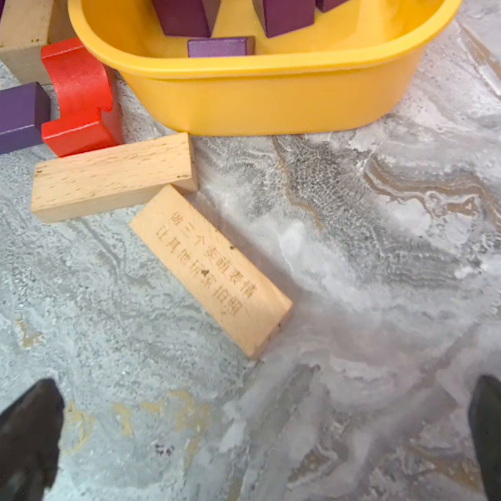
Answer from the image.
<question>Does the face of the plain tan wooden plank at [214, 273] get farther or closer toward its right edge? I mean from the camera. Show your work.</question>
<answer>Normal (right, down, forward): [-0.12, -0.30, -0.95]
Result: closer</answer>
